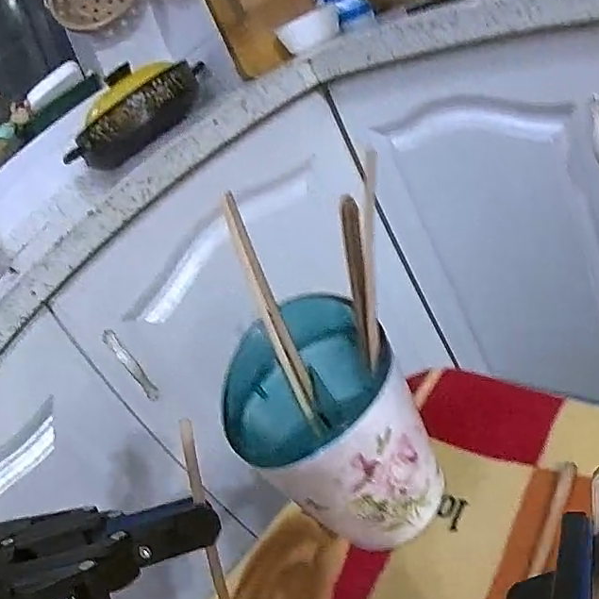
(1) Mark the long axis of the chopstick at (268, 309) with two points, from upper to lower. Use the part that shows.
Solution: (224, 192) and (319, 422)
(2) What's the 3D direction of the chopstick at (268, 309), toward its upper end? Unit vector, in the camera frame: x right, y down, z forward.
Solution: x=-0.41, y=-0.91, z=0.08
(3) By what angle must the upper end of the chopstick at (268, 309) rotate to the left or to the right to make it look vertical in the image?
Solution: turn it to the right by 22°
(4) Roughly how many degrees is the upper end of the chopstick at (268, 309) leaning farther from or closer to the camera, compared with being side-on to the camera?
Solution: farther from the camera by 5°
